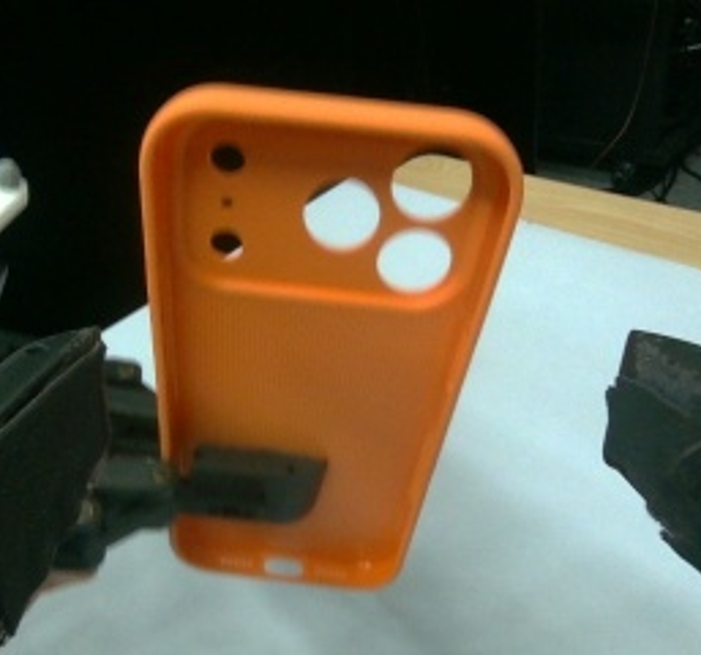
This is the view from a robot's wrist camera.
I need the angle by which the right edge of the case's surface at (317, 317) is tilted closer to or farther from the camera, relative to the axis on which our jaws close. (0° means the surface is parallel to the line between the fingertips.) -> closer to the camera by 5°
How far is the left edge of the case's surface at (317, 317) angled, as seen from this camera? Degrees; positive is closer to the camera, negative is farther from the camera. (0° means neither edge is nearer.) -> -4
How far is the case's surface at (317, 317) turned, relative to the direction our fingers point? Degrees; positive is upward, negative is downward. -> -17
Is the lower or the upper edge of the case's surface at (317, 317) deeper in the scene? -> the lower edge
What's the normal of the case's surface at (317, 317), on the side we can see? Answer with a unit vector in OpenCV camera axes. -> x=-0.01, y=0.58, z=-0.82
